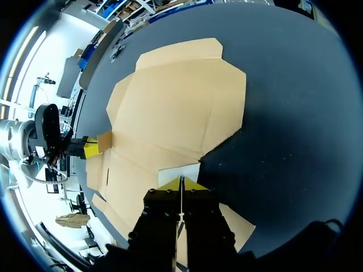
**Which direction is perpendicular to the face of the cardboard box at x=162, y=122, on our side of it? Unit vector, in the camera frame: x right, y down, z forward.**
(-0.49, -0.15, -0.86)

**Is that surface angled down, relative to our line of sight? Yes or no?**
no

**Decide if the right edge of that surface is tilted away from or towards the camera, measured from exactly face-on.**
towards

